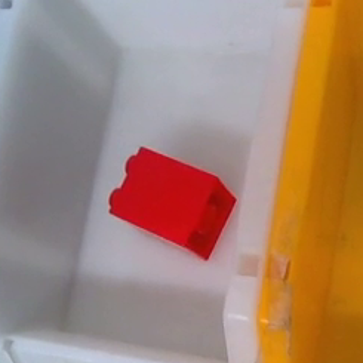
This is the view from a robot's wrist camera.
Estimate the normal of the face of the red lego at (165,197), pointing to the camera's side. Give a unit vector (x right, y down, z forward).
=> [-0.35, -0.24, -0.91]
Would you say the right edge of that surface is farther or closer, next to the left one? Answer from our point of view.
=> Closer.
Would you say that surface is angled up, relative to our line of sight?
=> Yes.
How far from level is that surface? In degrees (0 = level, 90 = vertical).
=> 3 degrees.
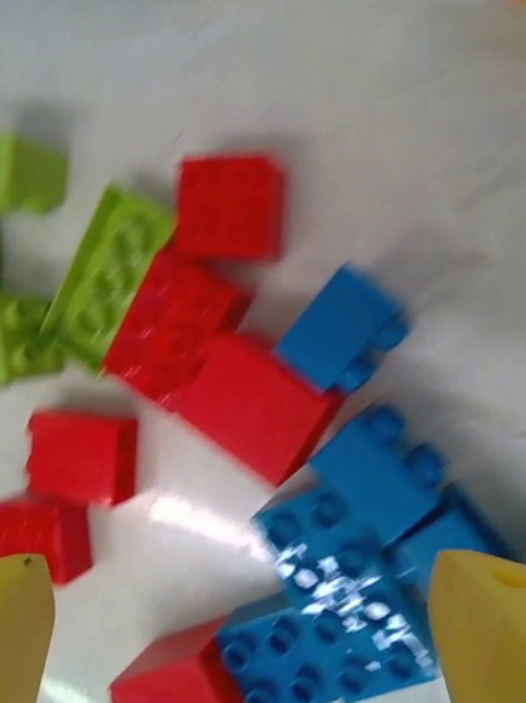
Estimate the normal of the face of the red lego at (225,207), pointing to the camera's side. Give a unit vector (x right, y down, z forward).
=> [-0.34, 0.02, -0.94]
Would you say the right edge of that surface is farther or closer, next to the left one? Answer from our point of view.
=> Closer.
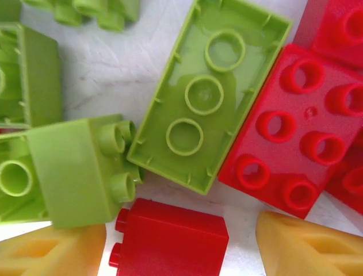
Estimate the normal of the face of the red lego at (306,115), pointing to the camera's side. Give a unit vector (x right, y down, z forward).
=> [-0.10, 0.13, -0.99]
